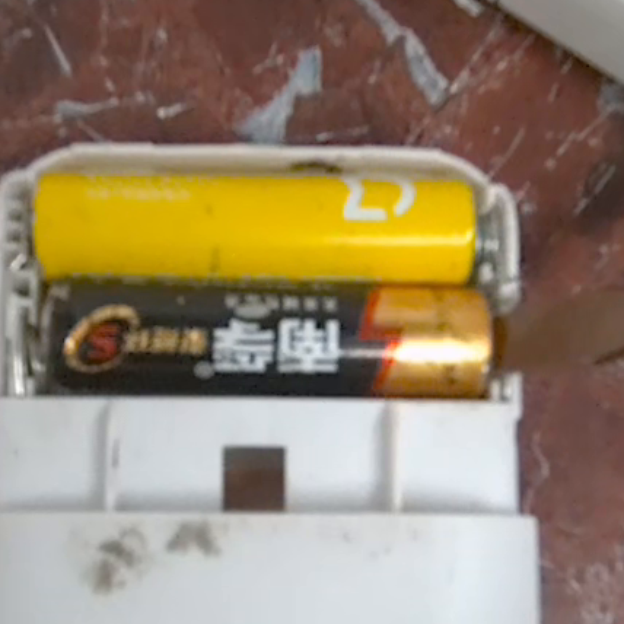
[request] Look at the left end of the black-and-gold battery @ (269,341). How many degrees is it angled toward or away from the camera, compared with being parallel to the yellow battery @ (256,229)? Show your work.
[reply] Ends: left (44,338); right (495,344)
Axis, right to left (right, down, forward): [-1.00, -0.02, -0.07]
Other ends: left (33,230); right (479,229)
Other axis, right to left: [-1.00, 0.00, -0.05]
Result: Toward the camera by 1 deg.
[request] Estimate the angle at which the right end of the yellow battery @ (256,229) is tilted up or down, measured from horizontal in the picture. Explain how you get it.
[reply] Ends: right (479,229); left (33,230)
Result: 0 deg.
